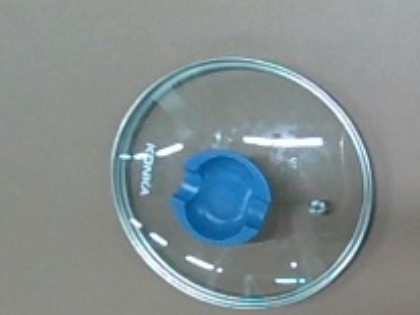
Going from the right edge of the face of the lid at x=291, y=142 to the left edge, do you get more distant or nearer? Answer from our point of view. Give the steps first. Normal (right, down, forward): x=-0.35, y=0.15, z=-0.93
Result: More distant
